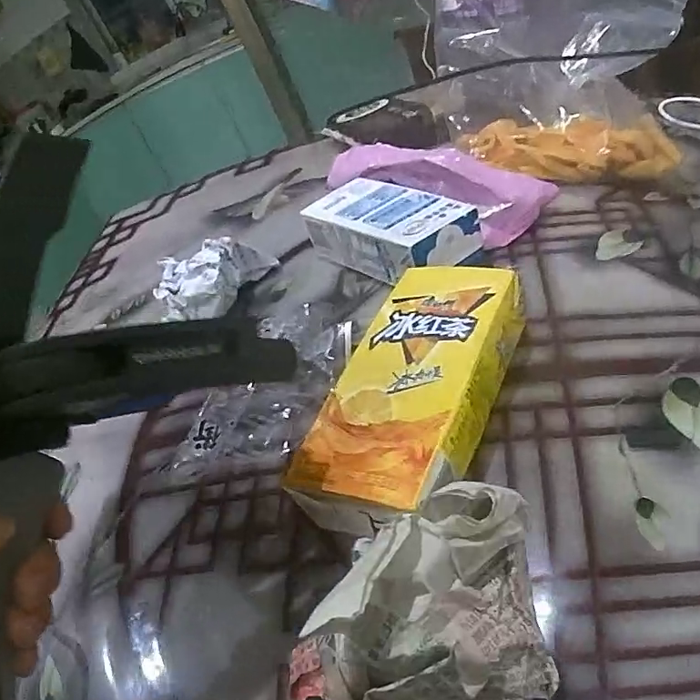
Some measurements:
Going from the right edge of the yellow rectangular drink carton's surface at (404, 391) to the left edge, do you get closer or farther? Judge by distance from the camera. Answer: farther
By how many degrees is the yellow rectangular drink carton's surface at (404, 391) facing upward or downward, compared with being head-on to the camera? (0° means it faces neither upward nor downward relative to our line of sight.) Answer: 42° upward
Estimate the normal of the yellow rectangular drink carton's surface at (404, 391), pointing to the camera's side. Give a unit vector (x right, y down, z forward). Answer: x=-0.35, y=-0.68, z=-0.64
